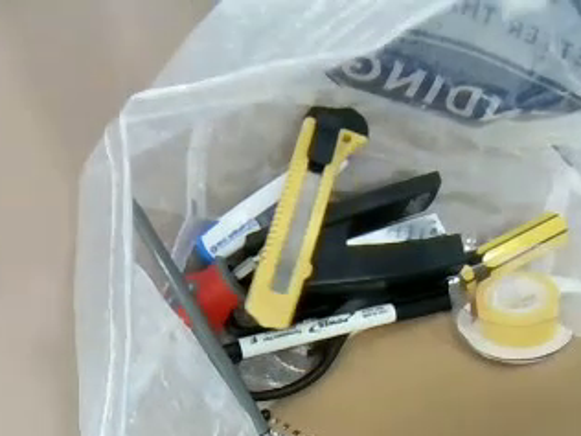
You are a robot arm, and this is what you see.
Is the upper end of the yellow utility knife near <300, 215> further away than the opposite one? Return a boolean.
true

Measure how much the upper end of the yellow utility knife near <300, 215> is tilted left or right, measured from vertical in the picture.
right by 18°

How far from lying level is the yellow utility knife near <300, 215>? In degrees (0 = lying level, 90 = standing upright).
1°

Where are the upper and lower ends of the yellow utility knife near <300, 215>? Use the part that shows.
<335, 103> and <264, 326>

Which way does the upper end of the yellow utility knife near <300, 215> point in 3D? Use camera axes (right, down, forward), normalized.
x=0.30, y=-0.91, z=0.28

